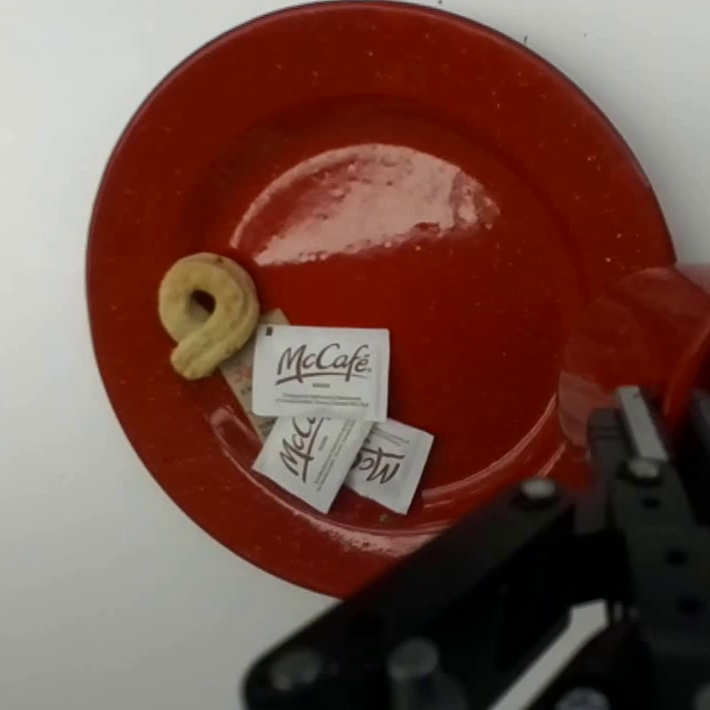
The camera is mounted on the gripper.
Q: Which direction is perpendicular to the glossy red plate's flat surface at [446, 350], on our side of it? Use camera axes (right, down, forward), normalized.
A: (-0.29, 0.22, -0.93)
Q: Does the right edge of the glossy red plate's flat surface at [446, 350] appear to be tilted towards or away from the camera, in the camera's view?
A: towards the camera
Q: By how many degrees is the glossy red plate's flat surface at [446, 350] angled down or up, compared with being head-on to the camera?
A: 12 deg down
